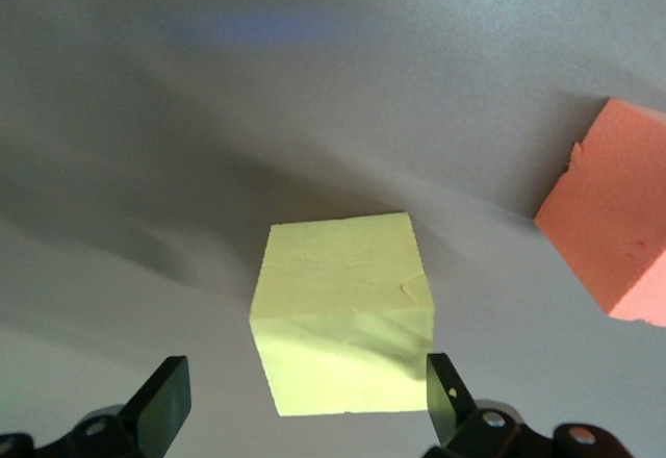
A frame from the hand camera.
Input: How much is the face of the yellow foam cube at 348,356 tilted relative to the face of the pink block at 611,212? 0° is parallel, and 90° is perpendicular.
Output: 86°.
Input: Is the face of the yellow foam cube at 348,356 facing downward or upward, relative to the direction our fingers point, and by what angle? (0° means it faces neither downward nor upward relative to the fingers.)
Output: Downward by 25°.
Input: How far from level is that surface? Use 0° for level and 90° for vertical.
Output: 1°.
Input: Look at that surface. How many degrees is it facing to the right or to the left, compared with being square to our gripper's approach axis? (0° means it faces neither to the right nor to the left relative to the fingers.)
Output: To the left by 2°.
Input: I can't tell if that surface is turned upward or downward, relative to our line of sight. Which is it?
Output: Downward.
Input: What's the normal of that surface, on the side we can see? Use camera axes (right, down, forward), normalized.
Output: x=-0.02, y=0.55, z=-0.83
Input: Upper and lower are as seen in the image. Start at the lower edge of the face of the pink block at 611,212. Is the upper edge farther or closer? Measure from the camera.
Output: Farther.
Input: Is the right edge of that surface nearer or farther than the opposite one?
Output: Nearer.
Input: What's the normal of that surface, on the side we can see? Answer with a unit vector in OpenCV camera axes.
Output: x=-0.97, y=-0.19, z=-0.18
